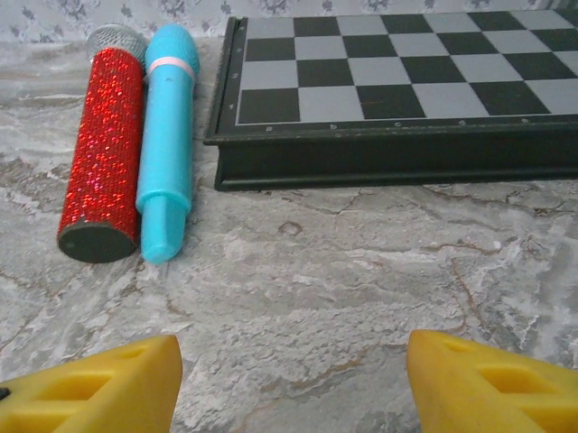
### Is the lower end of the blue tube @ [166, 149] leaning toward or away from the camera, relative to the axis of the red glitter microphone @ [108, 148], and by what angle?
away by 3 degrees

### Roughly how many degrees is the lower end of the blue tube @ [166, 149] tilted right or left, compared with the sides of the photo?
left by 3 degrees

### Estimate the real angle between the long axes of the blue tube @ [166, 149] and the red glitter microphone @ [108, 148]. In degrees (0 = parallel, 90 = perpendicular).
4 degrees

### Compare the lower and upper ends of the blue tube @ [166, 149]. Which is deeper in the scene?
upper

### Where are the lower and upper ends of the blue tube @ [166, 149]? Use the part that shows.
[160, 263] and [173, 25]

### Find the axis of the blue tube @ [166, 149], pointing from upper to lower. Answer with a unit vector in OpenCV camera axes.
x=0.16, y=0.82, z=-0.56

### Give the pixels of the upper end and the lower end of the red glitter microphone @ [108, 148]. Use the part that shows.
[121, 25] and [96, 263]

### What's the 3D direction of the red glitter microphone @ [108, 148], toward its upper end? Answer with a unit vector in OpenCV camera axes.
x=-0.23, y=-0.79, z=0.58

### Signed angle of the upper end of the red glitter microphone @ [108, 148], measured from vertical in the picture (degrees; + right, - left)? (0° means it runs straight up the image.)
6

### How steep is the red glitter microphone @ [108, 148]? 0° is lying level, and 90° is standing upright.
3 degrees

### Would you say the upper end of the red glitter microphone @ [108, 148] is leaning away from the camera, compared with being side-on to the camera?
yes

